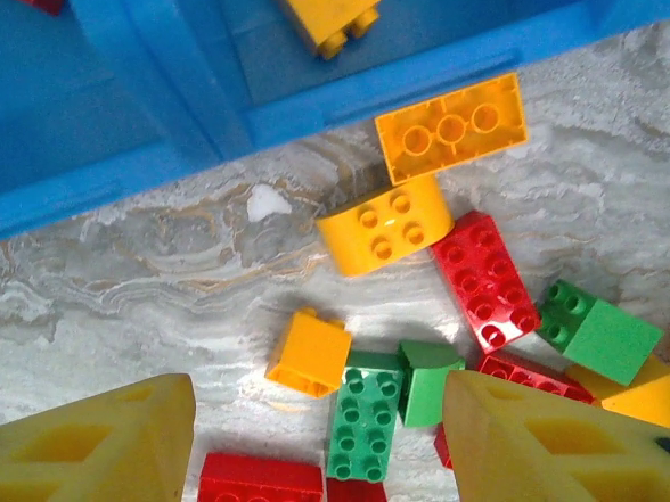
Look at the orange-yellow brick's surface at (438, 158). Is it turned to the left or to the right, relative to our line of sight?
right
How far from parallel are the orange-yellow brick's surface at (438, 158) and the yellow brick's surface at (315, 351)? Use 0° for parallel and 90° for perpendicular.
43 degrees
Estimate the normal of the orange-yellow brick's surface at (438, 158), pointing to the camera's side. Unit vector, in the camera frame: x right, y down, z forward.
[0.07, 0.28, -0.96]
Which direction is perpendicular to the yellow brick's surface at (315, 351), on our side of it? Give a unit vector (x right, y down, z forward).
[0.30, -0.41, -0.86]
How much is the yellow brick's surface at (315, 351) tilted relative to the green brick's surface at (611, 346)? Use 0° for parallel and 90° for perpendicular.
40 degrees
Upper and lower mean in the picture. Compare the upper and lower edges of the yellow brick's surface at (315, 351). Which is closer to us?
lower
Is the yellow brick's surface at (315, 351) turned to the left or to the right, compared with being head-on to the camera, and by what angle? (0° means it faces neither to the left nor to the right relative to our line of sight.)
right by 15 degrees
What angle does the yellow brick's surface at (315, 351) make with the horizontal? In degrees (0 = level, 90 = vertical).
41 degrees
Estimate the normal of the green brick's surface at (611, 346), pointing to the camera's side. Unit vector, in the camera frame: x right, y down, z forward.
[0.07, 0.22, -0.97]
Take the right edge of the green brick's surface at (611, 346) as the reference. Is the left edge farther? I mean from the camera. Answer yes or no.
no
